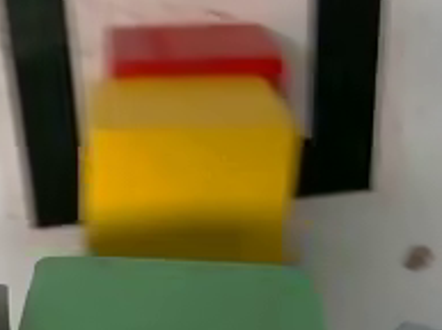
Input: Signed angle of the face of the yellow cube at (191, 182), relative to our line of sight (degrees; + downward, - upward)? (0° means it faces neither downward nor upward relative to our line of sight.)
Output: 19
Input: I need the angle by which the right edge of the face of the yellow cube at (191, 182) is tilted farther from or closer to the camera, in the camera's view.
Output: 7 degrees farther from the camera.
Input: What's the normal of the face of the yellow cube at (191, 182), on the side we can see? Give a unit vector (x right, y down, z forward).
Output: x=0.14, y=0.30, z=-0.94
